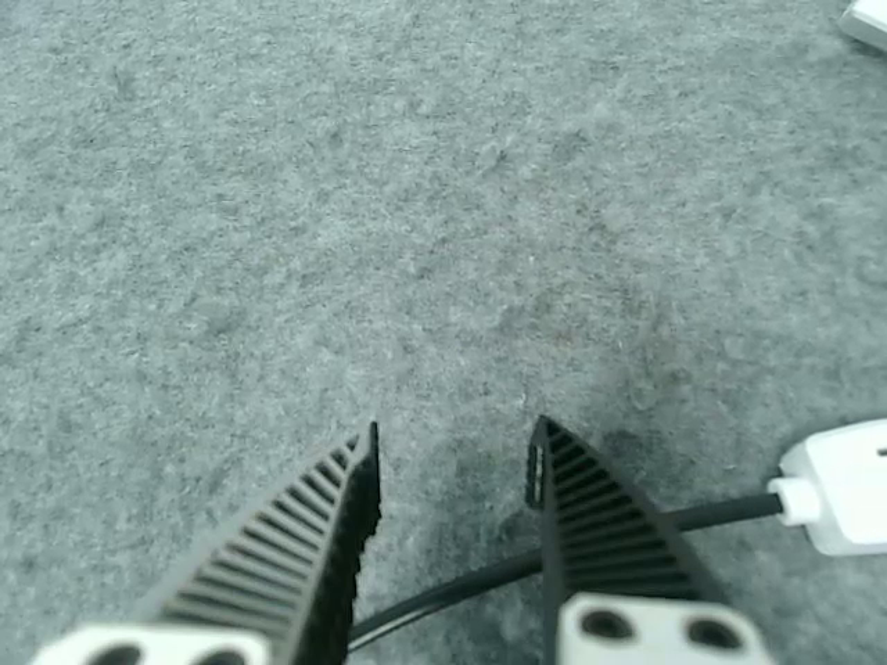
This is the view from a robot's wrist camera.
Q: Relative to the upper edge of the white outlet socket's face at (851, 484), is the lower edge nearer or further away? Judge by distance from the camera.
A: nearer
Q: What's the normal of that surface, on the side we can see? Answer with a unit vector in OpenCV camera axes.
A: x=-0.57, y=-0.42, z=-0.71
